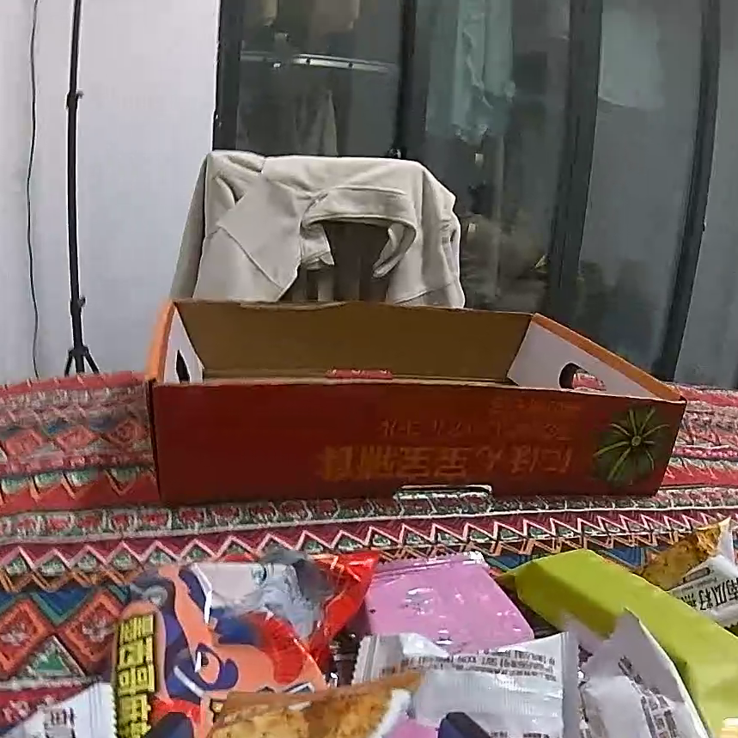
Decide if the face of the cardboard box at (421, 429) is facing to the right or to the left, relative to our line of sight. to the right
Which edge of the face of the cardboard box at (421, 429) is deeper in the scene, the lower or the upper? the lower edge
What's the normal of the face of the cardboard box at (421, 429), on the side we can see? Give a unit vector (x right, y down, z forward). x=0.27, y=0.37, z=-0.89
